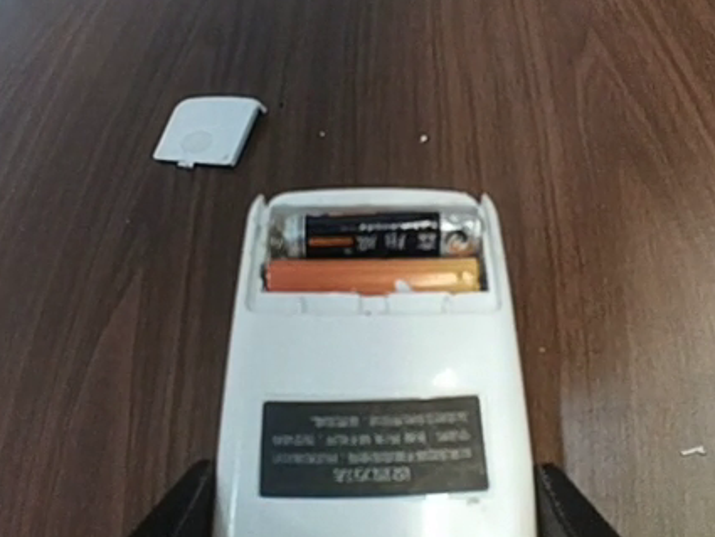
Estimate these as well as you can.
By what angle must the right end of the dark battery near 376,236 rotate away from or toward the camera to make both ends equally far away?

0 deg.

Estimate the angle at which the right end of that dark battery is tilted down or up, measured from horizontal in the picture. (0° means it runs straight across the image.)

Up by 1 deg.

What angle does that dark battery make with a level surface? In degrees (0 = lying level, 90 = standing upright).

17 deg.

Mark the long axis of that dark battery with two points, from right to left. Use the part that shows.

482,233 and 271,237

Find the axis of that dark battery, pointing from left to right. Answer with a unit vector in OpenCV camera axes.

x=1.00, y=-0.01, z=-0.04

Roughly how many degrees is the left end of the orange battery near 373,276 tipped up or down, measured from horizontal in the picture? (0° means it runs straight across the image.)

Down by 1 deg.

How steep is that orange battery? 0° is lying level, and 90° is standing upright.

19 deg.

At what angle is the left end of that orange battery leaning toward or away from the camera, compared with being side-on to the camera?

Toward the camera by 2 deg.

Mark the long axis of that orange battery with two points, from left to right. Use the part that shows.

266,278 and 480,273

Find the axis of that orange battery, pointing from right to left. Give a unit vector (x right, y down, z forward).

x=-1.00, y=0.02, z=0.00

